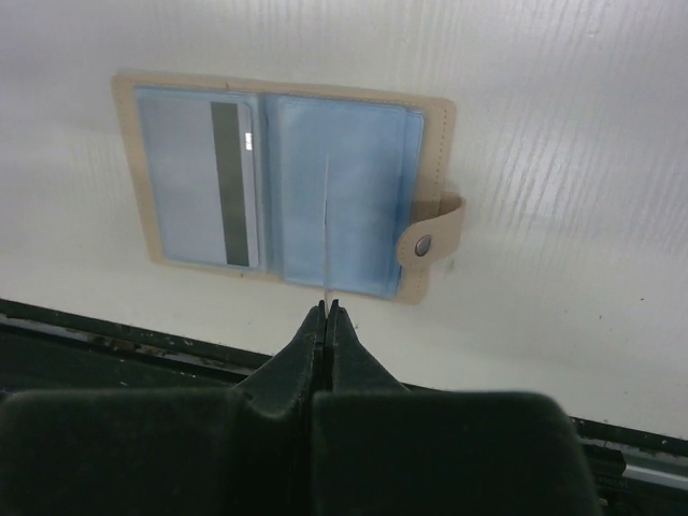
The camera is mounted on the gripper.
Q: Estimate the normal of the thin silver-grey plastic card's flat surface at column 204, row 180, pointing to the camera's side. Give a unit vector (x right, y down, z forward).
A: x=-0.19, y=0.47, z=-0.86
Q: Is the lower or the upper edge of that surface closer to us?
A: the upper edge
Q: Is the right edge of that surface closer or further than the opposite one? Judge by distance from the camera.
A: closer
